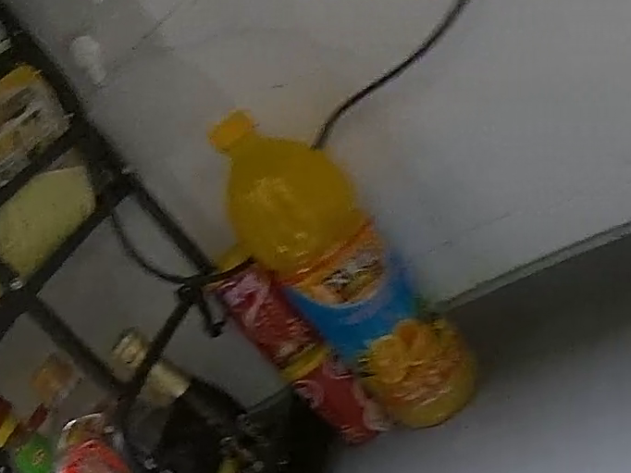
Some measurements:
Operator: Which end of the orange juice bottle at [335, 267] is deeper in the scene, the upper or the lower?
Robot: lower
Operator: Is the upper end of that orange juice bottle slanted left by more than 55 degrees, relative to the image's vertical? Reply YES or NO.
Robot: NO
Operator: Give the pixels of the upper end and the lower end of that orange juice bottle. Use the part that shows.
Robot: [226, 117] and [450, 417]
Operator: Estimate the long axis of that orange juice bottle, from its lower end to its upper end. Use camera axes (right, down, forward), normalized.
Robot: [-0.60, -0.79, -0.15]
